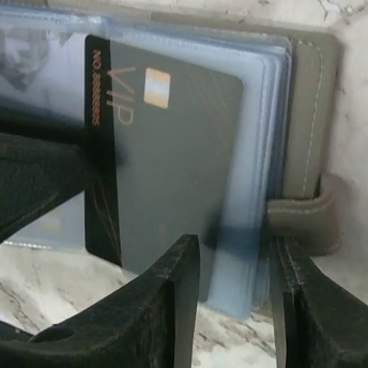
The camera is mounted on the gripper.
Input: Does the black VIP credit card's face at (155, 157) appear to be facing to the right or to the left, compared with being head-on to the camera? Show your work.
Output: Normal (right, down, forward): (-0.50, 0.35, -0.79)
Result: left
